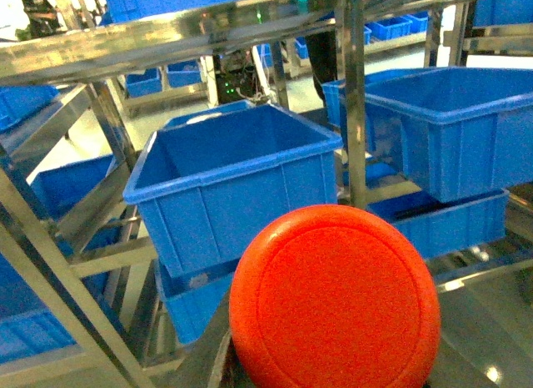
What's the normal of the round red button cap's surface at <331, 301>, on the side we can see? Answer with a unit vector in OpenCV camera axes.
(-0.01, -0.10, -0.99)

